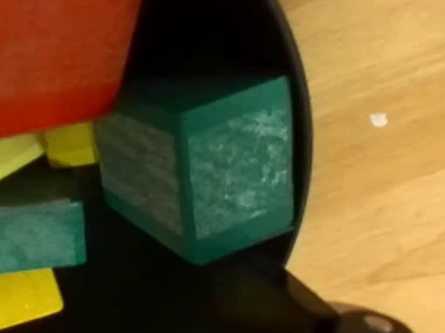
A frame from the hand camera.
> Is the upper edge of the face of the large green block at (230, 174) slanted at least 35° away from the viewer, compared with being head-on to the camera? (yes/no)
No.
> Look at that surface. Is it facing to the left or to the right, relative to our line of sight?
Right.
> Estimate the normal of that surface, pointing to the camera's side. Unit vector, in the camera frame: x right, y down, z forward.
[0.50, 0.30, -0.81]
